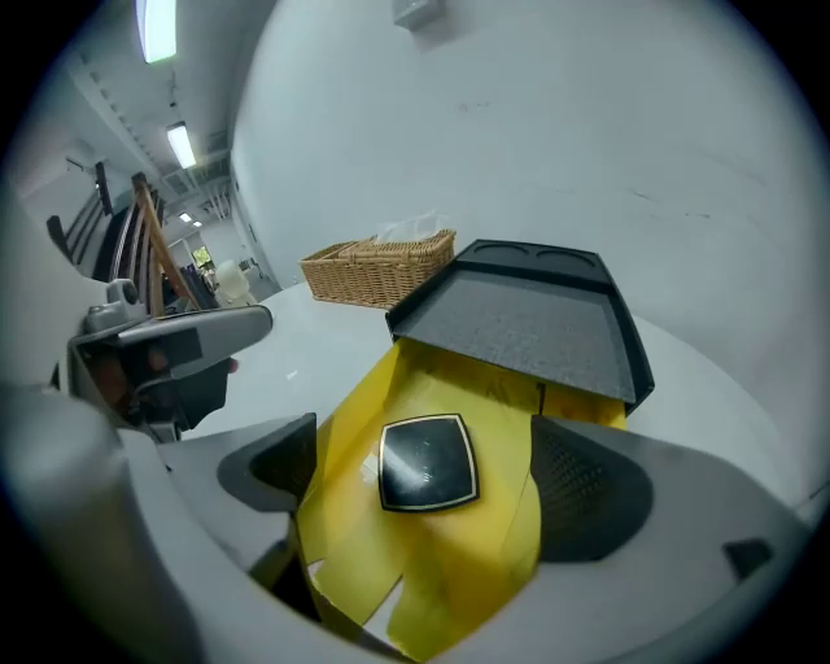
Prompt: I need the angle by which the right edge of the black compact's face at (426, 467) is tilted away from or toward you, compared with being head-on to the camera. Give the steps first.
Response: Normal (right, down, forward): [-0.18, -0.72, -0.67]
Result: Toward me by 8 degrees

